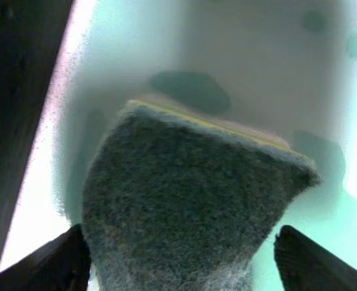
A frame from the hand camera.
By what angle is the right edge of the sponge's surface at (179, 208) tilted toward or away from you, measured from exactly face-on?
4° away
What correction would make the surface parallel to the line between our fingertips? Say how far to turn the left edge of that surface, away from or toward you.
turn it 5° away from me
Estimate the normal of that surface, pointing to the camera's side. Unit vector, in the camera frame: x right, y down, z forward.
(0.06, 0.06, -1.00)
